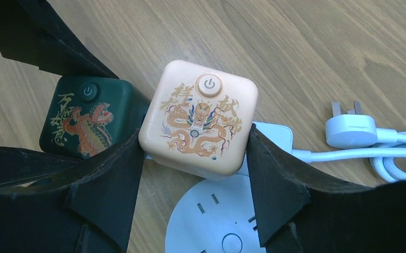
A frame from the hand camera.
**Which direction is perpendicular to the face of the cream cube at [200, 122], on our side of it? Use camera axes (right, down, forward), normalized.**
(0.02, -0.18, -0.98)

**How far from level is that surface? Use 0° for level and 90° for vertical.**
9°

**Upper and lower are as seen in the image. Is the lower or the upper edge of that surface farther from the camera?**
Upper

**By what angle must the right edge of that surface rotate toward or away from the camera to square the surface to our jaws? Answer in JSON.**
{"turn": "toward", "degrees": 2}

